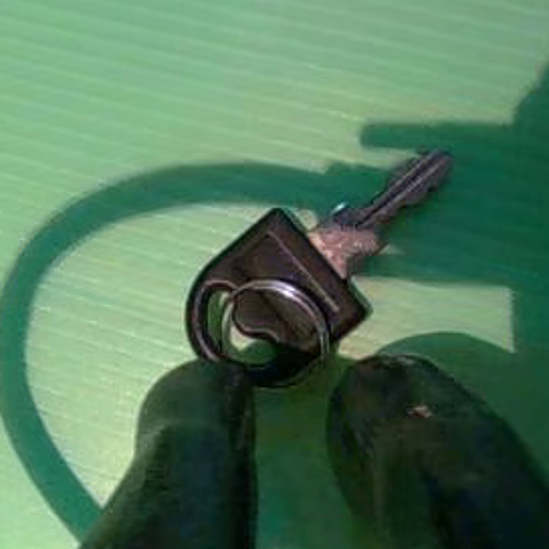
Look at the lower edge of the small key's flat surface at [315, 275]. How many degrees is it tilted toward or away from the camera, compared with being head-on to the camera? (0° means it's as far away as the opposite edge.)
toward the camera by 1°

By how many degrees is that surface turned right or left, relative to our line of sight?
left by 8°

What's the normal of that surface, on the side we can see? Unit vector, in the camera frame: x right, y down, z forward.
(-0.18, -0.03, -0.98)

